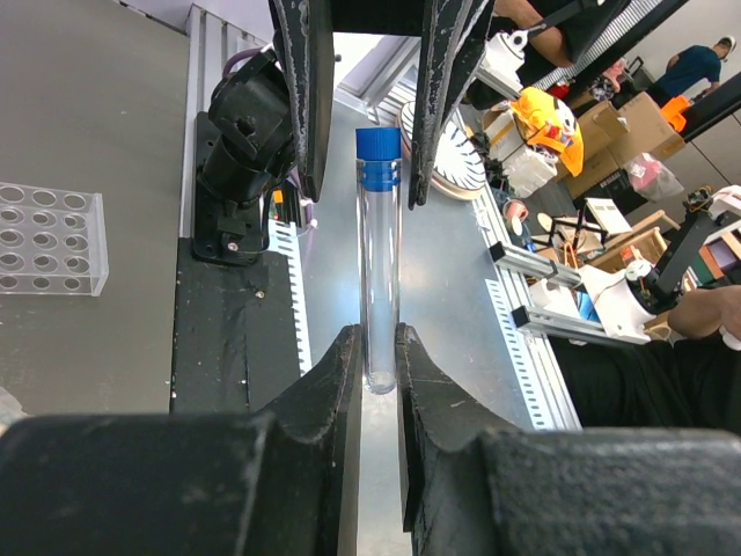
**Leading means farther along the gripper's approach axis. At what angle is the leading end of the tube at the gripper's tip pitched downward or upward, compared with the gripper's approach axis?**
upward by 60°

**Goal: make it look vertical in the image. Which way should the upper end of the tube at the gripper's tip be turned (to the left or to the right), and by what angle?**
turn it to the right by 1°

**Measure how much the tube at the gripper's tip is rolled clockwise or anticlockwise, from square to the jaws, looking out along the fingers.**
anticlockwise by 1°

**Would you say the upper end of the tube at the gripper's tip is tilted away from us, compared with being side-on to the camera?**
no

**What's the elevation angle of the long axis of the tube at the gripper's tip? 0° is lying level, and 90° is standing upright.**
41°

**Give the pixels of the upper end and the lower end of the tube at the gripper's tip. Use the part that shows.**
<376, 127> and <382, 393>

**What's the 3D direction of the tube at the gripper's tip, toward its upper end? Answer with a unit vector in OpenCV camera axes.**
[-0.03, -0.94, -0.33]

